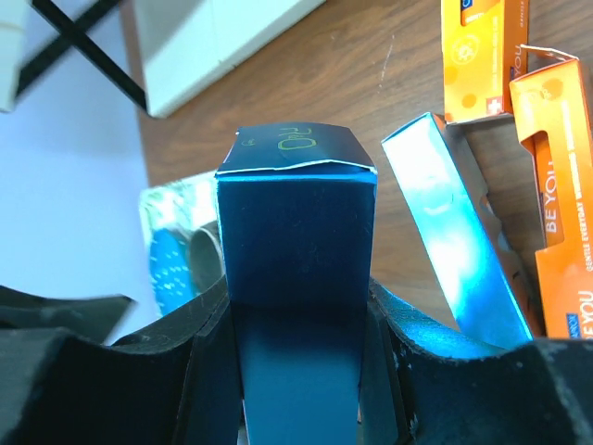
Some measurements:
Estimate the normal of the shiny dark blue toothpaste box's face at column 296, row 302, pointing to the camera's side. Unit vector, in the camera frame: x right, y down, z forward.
x=-0.02, y=0.42, z=-0.91
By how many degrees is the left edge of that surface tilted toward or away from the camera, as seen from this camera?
away by 1°
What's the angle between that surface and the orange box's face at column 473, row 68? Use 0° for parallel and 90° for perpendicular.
51°
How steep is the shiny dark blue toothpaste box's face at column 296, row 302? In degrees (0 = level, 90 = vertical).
49°
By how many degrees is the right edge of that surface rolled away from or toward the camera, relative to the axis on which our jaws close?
0°
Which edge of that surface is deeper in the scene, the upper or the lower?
lower
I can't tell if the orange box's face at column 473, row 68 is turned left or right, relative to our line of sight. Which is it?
left
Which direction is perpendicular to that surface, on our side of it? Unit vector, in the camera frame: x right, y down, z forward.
x=-0.77, y=0.11, z=-0.63
